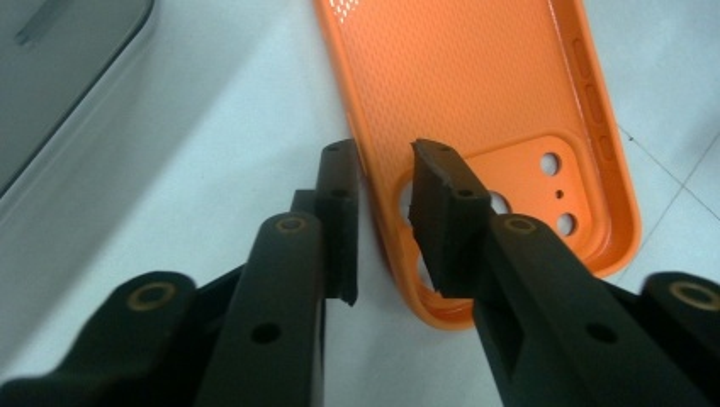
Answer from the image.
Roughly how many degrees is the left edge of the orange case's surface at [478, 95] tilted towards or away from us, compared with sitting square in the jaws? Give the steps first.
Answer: Normal (right, down, forward): [0.14, 0.03, -0.99]
Line between the fingertips: [1.00, 0.00, 0.00]
Result: Towards by 8°
